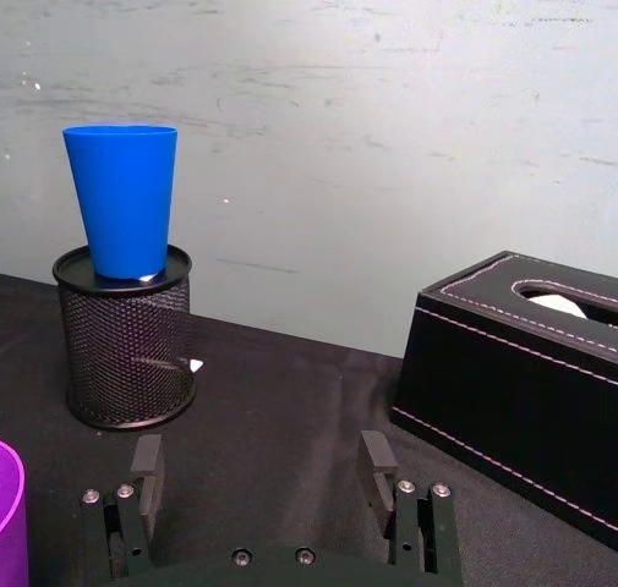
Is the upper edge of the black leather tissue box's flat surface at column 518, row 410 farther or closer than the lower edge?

closer

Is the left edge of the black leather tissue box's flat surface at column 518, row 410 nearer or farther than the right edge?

farther

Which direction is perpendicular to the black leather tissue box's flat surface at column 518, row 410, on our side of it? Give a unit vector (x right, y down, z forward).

(-0.66, 0.28, -0.70)

